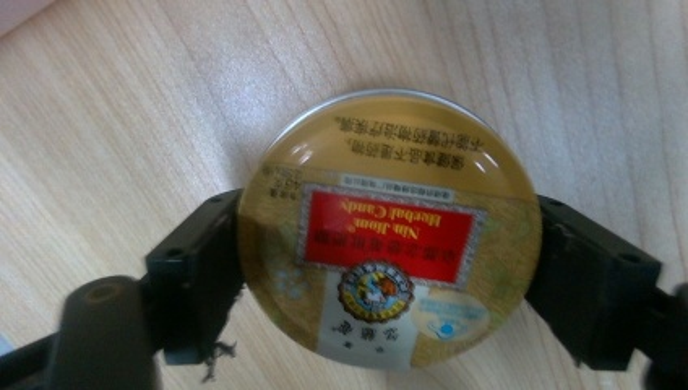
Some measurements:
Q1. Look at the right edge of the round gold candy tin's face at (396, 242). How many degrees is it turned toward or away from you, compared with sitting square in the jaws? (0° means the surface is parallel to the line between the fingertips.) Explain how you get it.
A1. Normal (right, down, forward): x=-0.07, y=0.30, z=-0.95
Line between the fingertips: x=1.00, y=0.01, z=0.01
Result: toward me by 4°

